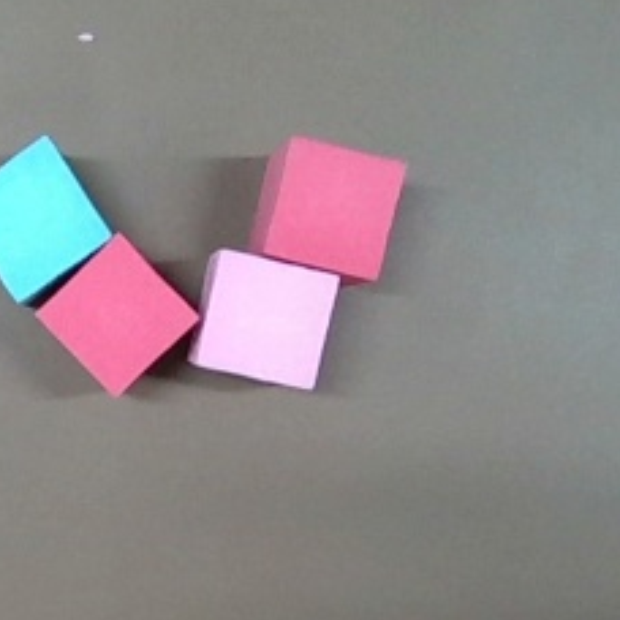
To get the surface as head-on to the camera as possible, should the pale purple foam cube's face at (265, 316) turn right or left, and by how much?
Turn it 9 deg left

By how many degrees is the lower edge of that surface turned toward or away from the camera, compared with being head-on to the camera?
1 deg toward

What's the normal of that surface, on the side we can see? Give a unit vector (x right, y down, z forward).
[0.20, -0.02, -0.98]

